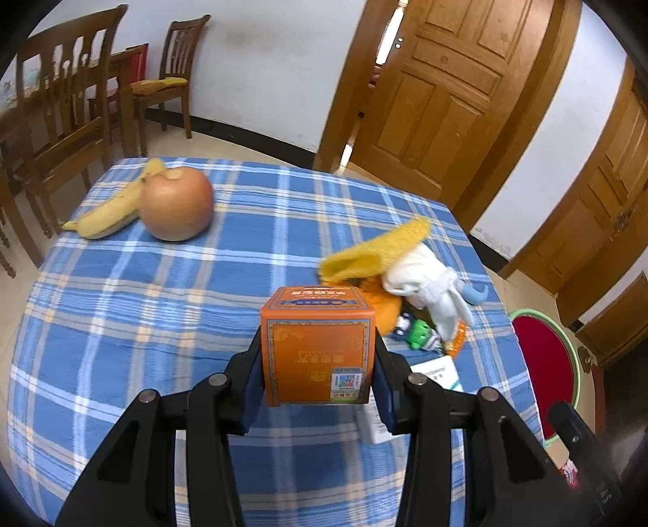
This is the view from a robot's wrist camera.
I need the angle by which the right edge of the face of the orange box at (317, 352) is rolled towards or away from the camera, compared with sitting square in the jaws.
Away from the camera by 3°
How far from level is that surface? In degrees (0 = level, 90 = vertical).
46°
